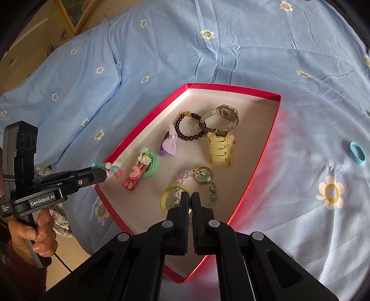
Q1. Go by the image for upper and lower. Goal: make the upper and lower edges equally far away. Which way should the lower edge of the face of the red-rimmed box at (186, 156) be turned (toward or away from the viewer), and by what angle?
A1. turn it away from the viewer by 39 degrees

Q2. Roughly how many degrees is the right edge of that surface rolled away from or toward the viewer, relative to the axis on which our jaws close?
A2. toward the viewer by 19 degrees

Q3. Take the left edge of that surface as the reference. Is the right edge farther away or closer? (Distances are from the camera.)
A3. closer

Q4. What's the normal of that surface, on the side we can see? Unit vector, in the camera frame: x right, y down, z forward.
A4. x=-0.33, y=-0.63, z=-0.70

